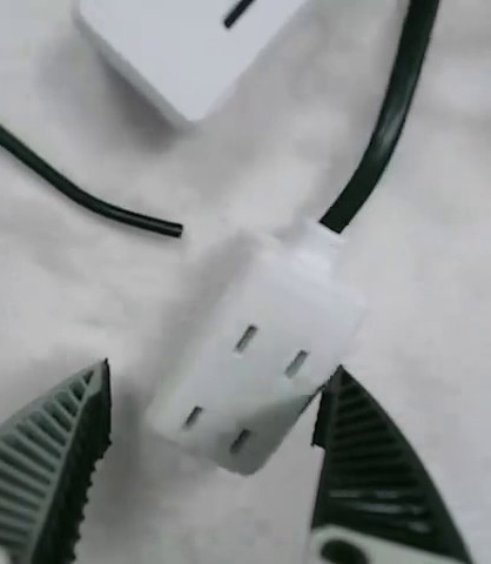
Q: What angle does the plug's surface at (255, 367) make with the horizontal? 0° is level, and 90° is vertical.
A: 7°
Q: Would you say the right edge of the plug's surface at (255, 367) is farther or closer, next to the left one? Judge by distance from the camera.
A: farther
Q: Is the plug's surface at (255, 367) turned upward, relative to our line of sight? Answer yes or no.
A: no
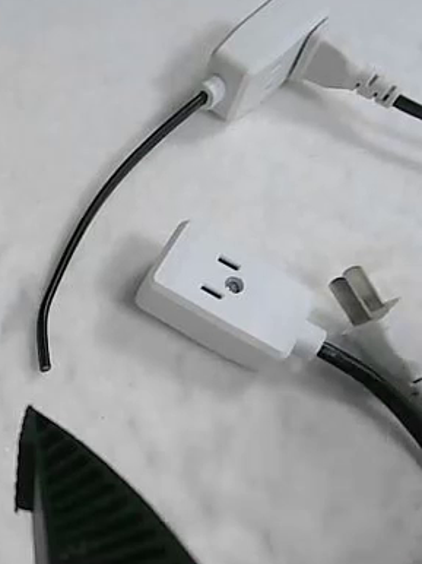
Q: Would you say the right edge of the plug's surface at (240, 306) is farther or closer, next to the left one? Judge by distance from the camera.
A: farther
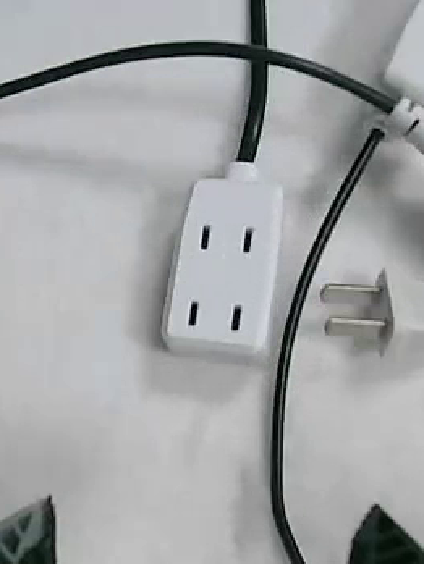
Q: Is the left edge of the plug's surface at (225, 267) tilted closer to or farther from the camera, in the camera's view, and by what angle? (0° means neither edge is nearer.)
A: farther by 3°
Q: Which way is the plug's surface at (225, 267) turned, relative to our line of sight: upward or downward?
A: up
